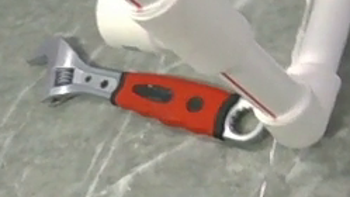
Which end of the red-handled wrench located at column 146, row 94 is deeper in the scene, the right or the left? left
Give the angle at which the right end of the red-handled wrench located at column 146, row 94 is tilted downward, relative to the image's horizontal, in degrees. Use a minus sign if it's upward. 14
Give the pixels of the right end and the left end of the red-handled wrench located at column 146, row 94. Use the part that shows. column 267, row 124 and column 30, row 66
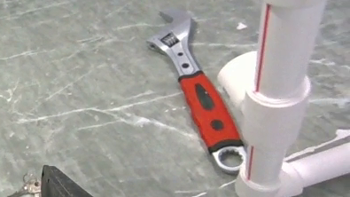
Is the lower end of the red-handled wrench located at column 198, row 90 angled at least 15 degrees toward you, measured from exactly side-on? yes
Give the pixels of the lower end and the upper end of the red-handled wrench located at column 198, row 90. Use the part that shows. column 240, row 172 and column 158, row 12
